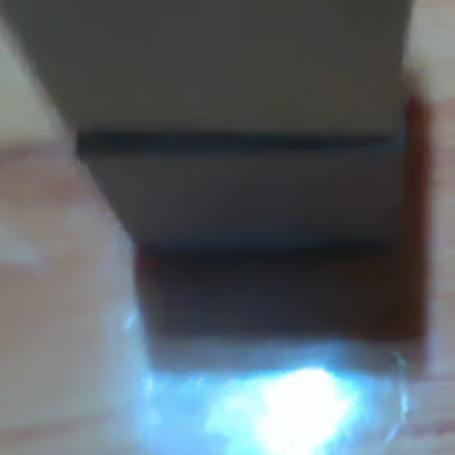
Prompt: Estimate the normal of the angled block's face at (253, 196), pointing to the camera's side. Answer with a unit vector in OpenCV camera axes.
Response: [0.01, 0.95, -0.31]

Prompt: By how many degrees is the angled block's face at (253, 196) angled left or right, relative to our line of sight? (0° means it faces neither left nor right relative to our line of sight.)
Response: right by 2 deg

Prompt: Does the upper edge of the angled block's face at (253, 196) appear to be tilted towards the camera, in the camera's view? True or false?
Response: true

